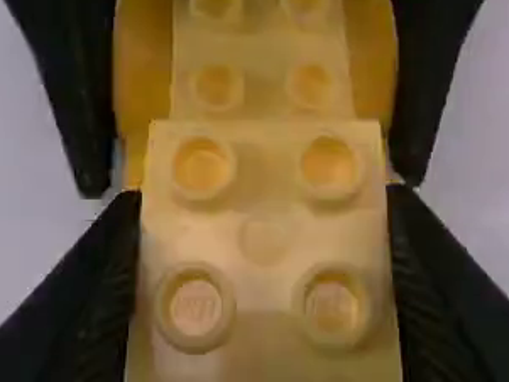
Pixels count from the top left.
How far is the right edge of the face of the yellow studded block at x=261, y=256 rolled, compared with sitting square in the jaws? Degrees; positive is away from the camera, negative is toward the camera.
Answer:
3
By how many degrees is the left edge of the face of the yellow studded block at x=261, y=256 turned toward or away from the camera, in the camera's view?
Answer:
Toward the camera by 1 deg
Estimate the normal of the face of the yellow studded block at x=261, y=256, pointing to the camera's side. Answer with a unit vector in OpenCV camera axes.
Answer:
(0.02, -0.21, -0.98)
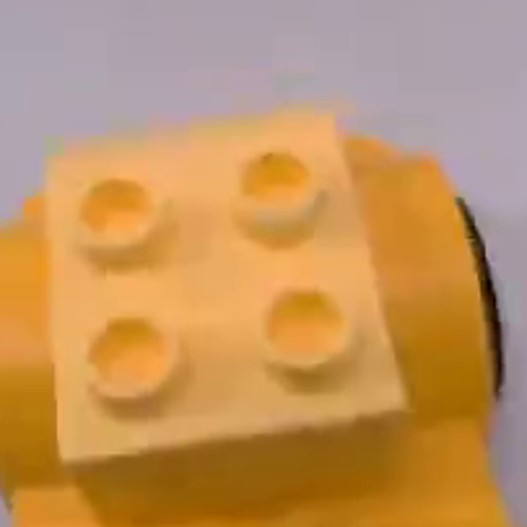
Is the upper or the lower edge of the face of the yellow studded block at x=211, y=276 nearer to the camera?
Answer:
The lower edge
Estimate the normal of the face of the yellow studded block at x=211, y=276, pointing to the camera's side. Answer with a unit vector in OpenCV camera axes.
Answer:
(-0.06, -0.50, -0.86)
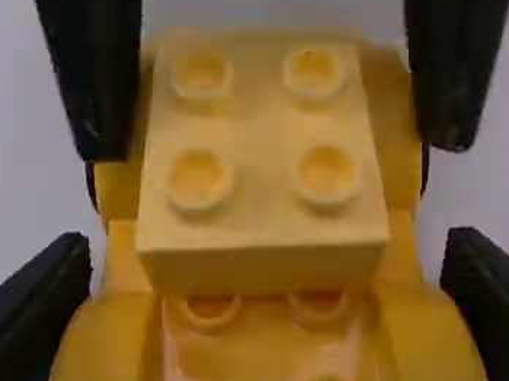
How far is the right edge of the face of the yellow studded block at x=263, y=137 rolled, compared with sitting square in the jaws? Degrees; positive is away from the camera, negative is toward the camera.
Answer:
0
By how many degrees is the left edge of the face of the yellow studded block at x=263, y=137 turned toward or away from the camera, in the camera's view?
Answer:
Away from the camera by 1 deg
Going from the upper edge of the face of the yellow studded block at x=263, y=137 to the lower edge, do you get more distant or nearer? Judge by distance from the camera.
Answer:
Nearer
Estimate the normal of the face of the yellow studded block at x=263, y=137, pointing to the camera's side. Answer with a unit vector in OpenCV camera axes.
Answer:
(-0.04, -0.41, -0.91)
